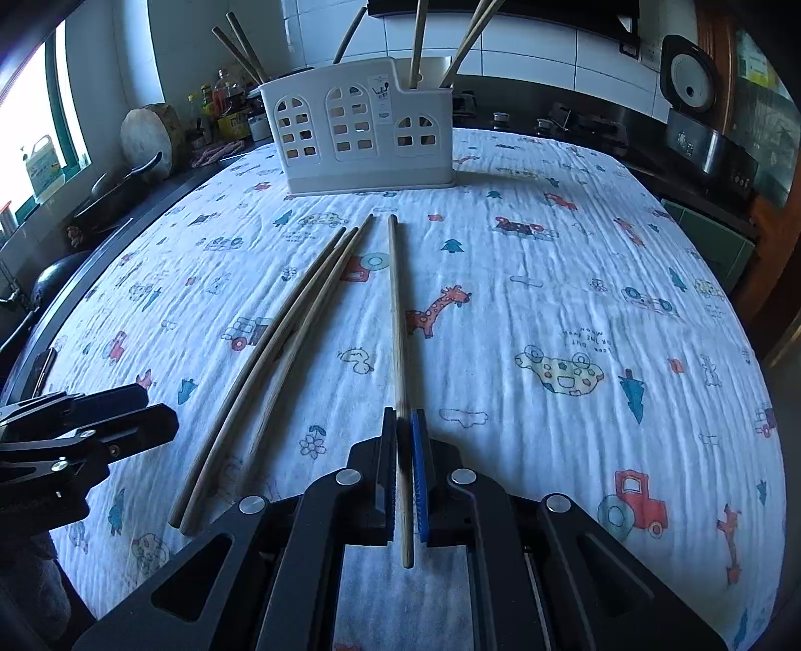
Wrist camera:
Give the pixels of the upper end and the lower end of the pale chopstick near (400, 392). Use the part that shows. (392, 214) and (409, 568)
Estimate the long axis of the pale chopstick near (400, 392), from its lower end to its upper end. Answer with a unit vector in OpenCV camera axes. [-0.04, -0.74, 0.67]
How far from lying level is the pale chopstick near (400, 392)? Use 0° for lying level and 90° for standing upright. 0 degrees
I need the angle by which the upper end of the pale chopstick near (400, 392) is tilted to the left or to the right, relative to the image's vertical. to the left by 3 degrees
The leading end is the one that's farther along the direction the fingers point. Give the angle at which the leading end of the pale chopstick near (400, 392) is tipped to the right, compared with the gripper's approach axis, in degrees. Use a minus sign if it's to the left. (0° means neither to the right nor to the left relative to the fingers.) -3
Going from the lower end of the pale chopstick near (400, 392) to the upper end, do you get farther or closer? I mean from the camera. farther
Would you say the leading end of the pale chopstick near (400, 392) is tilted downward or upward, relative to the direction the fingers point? upward
